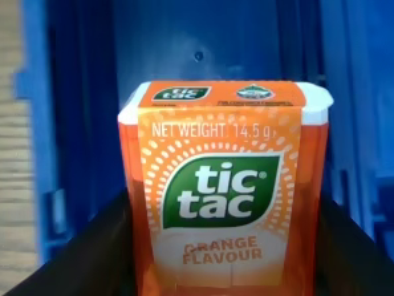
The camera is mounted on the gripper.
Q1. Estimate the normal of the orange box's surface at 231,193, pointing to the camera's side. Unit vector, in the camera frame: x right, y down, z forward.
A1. (-0.04, 0.37, -0.93)

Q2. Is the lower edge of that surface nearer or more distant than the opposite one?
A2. More distant.

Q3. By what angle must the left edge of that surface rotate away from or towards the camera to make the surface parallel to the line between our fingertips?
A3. Turn it away from the camera by 4°.

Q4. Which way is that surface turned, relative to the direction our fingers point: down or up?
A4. Up.

